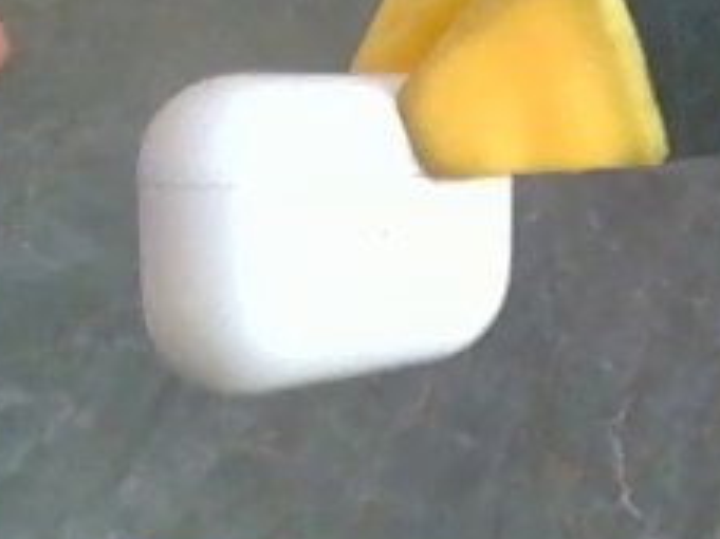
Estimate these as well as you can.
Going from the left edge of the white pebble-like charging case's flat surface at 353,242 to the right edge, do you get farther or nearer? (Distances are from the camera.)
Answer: farther
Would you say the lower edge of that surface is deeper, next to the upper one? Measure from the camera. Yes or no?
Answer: yes
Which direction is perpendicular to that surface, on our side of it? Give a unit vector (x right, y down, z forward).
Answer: (0.55, 0.16, -0.82)
